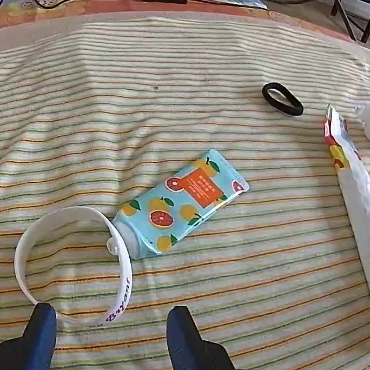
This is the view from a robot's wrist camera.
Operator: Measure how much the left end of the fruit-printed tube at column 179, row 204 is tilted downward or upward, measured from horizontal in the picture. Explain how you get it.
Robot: Ends: left column 123, row 242; right column 235, row 165
Result: Downward by 34°
